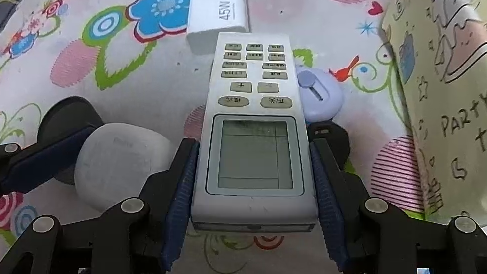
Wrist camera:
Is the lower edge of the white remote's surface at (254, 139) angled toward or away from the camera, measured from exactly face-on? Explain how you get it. Normal (right, down, forward): [-0.01, -0.64, -0.77]
Result: Toward the camera
